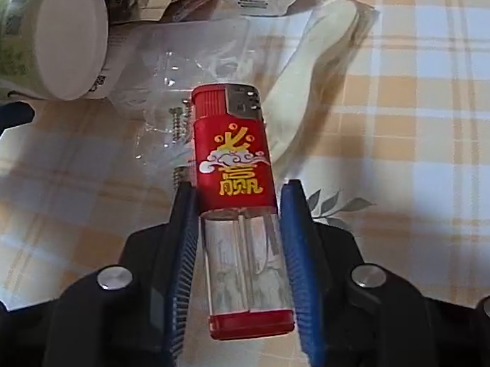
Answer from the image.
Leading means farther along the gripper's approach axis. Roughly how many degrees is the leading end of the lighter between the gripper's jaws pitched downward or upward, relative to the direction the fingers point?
up by 35 deg

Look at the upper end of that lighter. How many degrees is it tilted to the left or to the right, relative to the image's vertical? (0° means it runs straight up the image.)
left by 8 deg

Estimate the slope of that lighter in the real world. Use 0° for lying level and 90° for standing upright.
2 deg

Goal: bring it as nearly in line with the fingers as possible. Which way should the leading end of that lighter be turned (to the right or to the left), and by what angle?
turn it right by 8 deg

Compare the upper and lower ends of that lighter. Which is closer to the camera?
lower

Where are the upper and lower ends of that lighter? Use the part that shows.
<224, 83> and <257, 337>

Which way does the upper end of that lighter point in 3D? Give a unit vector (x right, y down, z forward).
x=-0.12, y=-0.88, z=0.47

